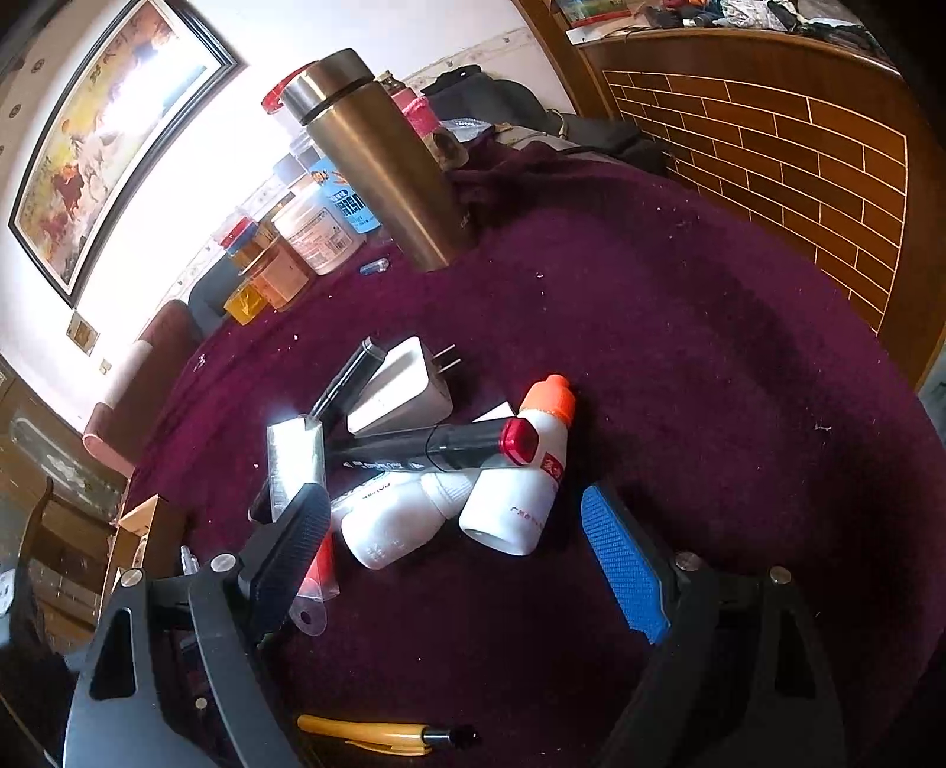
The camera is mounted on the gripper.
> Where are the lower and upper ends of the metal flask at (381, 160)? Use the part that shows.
(454, 260) and (304, 67)
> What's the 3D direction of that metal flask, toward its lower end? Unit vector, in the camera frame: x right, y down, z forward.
[0.48, 0.58, 0.66]
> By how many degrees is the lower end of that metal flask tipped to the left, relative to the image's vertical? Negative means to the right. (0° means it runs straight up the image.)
-38
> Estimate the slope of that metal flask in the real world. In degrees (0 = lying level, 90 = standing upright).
88°
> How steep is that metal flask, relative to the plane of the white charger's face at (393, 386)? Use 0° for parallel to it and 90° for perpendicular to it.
87°
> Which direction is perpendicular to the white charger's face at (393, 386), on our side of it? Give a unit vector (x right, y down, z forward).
[-0.45, -0.56, -0.70]
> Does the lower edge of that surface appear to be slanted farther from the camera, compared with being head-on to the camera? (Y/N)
N
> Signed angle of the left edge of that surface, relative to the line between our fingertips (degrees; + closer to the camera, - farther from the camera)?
-29
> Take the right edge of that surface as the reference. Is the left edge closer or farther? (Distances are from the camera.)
farther
